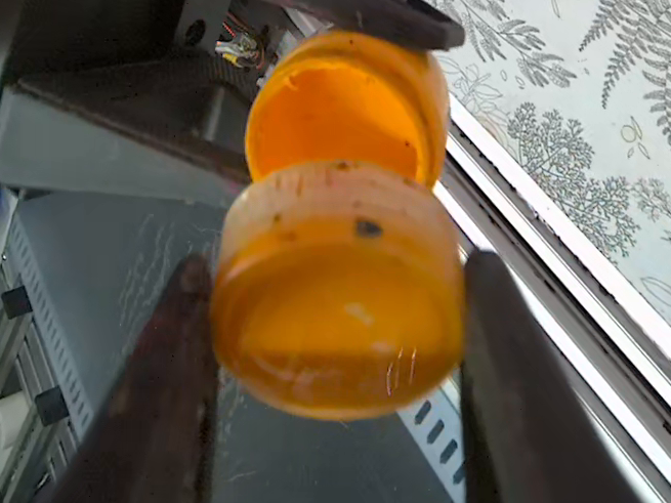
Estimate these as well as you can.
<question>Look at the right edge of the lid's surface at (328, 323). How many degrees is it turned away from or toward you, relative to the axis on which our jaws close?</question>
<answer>0 deg</answer>
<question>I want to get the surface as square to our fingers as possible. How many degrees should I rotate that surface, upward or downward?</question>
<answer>turn it 12 deg downward</answer>
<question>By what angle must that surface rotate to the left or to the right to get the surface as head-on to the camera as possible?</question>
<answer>turn it 2 deg to the right</answer>
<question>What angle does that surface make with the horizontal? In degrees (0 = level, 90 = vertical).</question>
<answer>46 deg</answer>
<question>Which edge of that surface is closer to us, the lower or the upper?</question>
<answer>the upper edge</answer>
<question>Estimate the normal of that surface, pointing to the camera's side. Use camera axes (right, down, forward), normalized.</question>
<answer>(-0.01, 0.63, -0.77)</answer>
